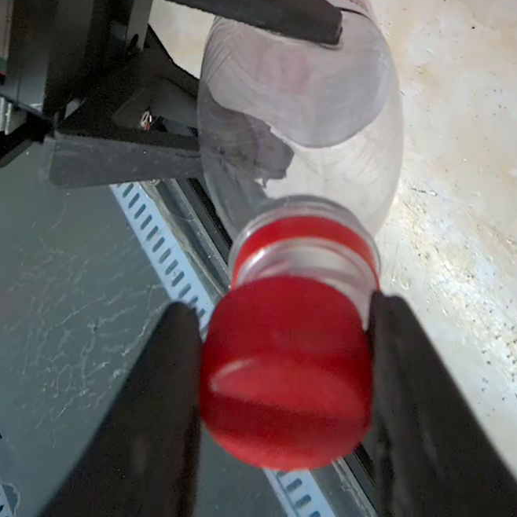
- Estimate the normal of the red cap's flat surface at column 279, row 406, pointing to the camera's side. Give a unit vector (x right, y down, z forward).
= [-0.03, 0.66, -0.75]
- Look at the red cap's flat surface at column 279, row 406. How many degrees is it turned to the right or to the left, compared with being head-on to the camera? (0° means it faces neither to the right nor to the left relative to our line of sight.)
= 0 deg
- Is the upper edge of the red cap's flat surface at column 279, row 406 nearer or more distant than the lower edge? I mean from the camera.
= nearer
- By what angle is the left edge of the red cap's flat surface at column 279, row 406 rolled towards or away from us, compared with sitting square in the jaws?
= towards us by 1 deg
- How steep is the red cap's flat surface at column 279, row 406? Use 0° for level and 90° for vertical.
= 37 deg
